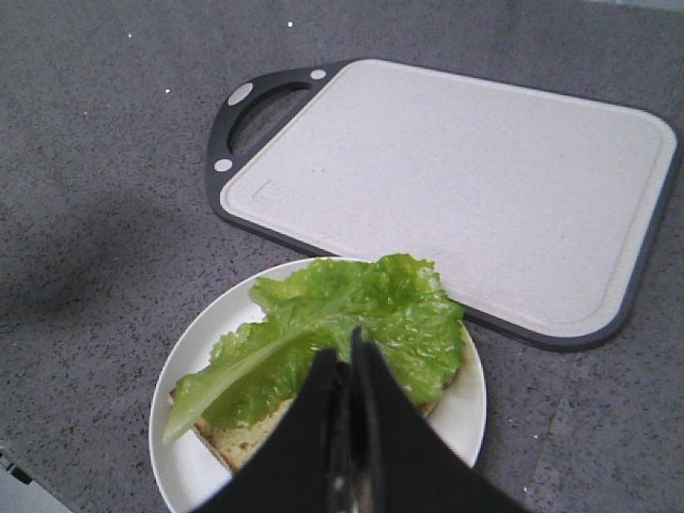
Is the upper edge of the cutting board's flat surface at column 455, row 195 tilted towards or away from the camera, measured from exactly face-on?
Away
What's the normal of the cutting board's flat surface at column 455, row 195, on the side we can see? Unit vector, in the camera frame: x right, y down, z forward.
(-0.12, -0.64, -0.76)
